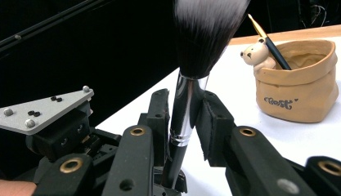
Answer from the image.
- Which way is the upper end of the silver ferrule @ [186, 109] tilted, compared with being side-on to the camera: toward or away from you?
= toward
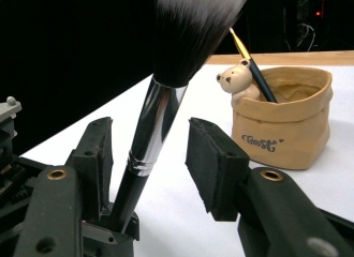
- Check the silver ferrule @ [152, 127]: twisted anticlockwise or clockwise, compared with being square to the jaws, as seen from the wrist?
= clockwise
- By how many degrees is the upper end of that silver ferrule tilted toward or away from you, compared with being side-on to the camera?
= toward by 33 deg
